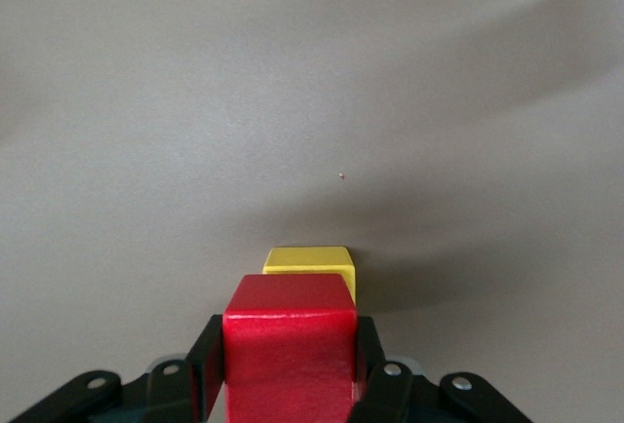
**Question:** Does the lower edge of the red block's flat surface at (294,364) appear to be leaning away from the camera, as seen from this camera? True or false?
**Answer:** True.

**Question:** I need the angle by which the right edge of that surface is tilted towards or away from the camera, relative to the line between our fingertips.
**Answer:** Away by 3°.

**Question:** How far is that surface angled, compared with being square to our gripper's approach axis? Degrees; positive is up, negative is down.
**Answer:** 2

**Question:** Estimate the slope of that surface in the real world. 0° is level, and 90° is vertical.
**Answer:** 3°.

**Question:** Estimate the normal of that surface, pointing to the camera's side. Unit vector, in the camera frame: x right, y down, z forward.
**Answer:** [0.04, 0.11, -0.99]

